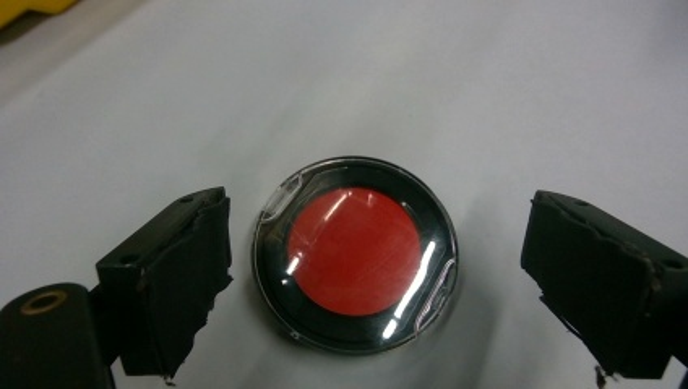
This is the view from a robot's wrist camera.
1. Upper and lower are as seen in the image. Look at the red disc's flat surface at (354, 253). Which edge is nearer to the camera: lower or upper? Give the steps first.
Normal (right, down, forward): (0.05, -0.42, -0.90)
Result: The lower edge
